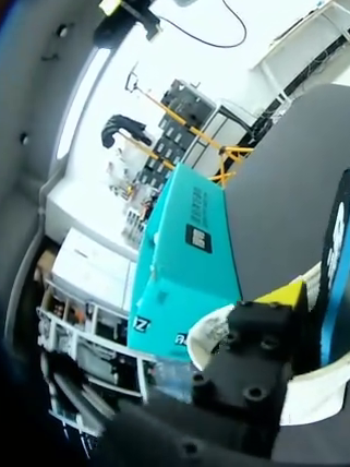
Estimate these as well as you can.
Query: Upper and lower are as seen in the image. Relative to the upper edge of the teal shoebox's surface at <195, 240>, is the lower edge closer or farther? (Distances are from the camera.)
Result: Closer
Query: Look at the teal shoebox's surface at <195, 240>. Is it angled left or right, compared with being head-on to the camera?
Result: Right
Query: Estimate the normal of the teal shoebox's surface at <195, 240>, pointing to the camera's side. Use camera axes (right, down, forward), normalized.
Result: (0.40, -0.68, -0.61)
